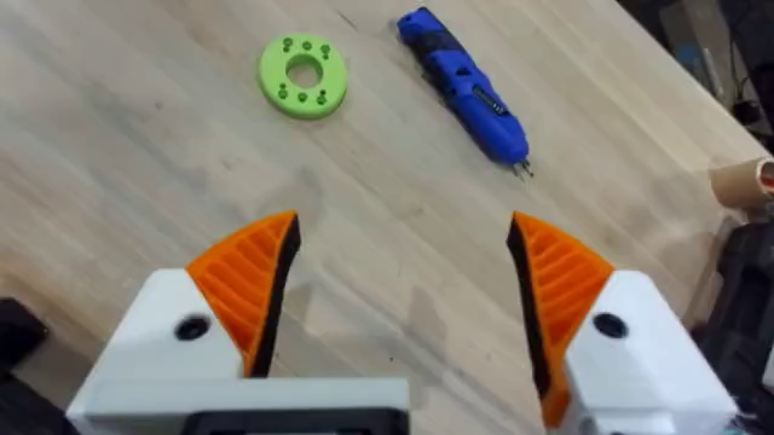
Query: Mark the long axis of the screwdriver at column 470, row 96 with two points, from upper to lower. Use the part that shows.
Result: column 408, row 11 and column 529, row 177
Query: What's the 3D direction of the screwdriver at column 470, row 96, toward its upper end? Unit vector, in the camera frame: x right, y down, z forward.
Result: x=-0.59, y=-0.81, z=0.00
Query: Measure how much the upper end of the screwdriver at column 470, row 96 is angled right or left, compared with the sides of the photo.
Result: 36 degrees left
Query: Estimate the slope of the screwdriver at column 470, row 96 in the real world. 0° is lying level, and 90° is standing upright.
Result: 0 degrees
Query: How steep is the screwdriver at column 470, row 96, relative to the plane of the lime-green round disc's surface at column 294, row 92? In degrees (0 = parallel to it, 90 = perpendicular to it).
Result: 0 degrees
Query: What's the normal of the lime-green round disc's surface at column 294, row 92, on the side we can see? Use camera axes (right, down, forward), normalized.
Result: x=0.22, y=-0.16, z=-0.96
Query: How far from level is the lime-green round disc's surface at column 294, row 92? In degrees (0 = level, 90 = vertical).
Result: 2 degrees
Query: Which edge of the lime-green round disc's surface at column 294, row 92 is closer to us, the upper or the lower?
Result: the lower edge
